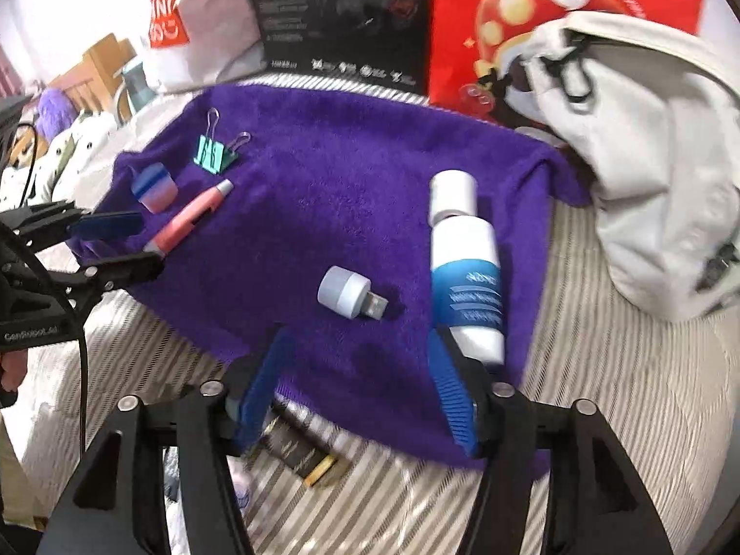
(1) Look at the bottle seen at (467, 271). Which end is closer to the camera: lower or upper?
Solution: The lower end.
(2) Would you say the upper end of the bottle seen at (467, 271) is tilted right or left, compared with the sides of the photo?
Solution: Left.
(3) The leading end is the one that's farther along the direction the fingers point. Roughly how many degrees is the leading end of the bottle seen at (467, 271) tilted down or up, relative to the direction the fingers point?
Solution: 40° up.
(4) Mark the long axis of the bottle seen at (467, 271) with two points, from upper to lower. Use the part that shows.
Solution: (445, 171) and (480, 372)
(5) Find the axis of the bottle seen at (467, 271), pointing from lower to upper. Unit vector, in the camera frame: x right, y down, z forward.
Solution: x=0.02, y=-0.86, z=0.50
